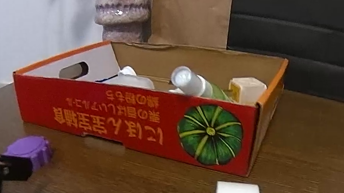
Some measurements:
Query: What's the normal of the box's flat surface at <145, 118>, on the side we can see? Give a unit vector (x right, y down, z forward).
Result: (-0.44, 0.36, -0.82)
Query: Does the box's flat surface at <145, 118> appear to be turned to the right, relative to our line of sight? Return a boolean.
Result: False
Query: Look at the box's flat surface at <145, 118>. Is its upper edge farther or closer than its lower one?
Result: Closer.
